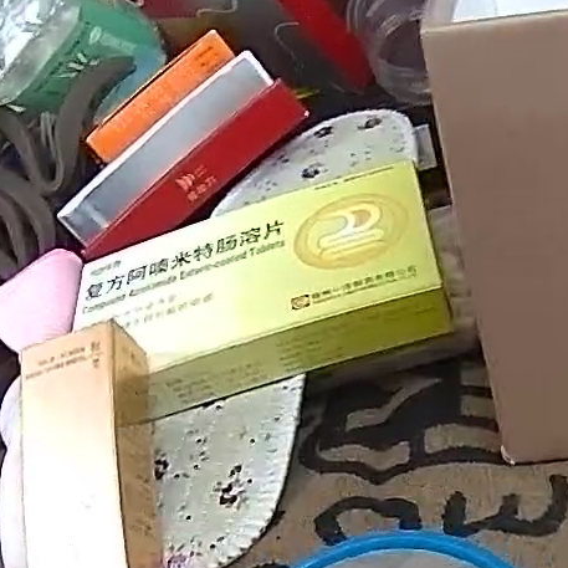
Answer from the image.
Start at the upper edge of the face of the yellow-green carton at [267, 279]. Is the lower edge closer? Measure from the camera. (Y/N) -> Y
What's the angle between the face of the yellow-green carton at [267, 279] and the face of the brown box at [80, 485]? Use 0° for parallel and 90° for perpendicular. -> 18°
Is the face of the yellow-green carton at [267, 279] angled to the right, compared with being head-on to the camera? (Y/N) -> N
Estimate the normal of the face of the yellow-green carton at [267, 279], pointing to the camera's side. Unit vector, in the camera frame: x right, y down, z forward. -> (-0.33, -0.70, -0.64)
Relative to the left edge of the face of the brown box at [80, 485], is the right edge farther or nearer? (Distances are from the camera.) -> nearer
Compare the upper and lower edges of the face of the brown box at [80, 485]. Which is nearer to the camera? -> the lower edge
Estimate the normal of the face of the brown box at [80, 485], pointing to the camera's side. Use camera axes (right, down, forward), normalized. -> (-0.30, -0.46, -0.84)
